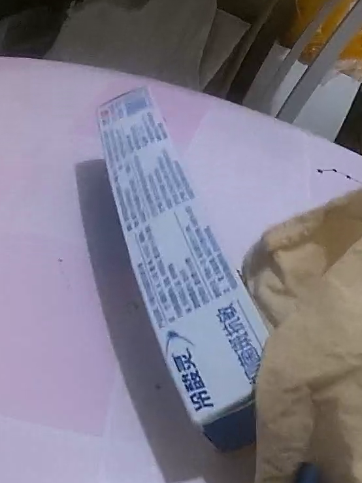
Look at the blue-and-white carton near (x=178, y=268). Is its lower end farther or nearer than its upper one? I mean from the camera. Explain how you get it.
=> Ends: lower (x=253, y=440); upper (x=126, y=92)
Axis, upper to lower (right, down, forward): x=0.29, y=0.70, z=-0.65
Result: Nearer
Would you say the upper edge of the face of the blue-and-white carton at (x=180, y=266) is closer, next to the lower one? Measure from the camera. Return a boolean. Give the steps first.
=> Normal (right, down, forward): x=-0.29, y=-0.59, z=-0.76
Result: False
